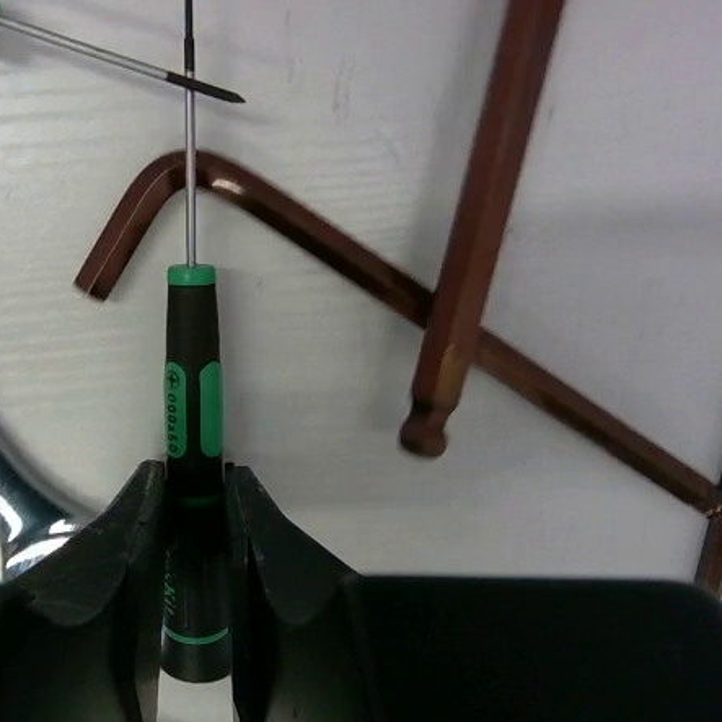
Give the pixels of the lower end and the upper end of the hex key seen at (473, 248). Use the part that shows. (418, 455) and (538, 0)
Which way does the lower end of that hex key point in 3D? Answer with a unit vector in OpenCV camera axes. x=-0.22, y=0.97, z=0.11
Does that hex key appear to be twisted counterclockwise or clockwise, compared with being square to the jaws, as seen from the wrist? CW
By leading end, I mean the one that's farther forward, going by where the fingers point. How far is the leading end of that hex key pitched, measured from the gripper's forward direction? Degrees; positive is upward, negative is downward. 52
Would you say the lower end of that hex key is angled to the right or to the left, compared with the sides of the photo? left
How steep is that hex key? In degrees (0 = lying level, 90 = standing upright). 4 degrees
